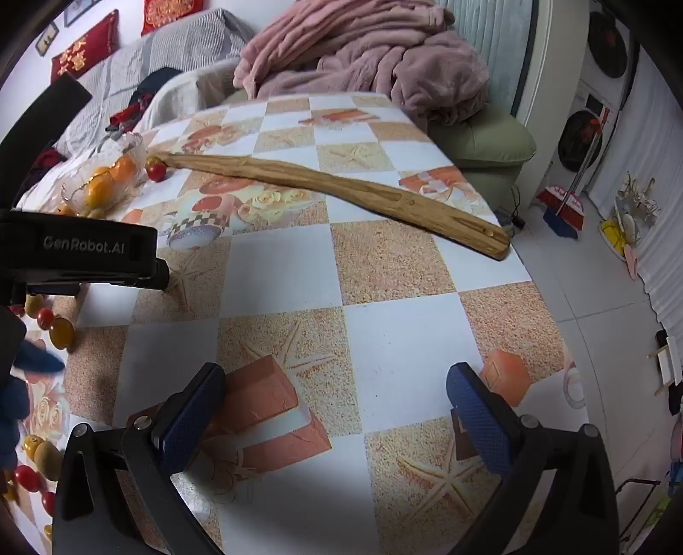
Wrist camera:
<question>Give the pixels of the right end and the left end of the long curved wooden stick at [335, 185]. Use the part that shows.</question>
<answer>[509, 246] and [154, 159]</answer>
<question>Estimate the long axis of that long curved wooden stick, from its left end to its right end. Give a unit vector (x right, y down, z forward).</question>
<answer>(0.90, 0.34, -0.25)</answer>
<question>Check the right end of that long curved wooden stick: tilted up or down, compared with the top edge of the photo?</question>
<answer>down</answer>
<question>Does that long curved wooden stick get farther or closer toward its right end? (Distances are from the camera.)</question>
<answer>closer</answer>
